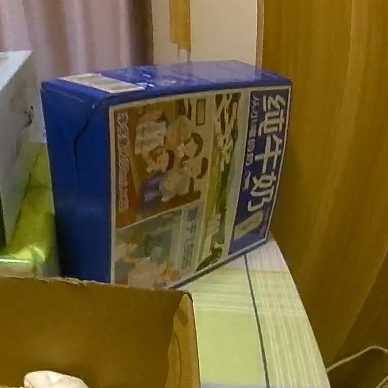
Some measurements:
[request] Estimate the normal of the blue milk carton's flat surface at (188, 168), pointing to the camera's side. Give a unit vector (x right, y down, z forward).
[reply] [0.72, 0.38, -0.58]
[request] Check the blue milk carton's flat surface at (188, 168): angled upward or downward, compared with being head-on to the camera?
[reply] down
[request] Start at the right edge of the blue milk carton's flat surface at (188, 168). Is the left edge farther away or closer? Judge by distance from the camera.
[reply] closer
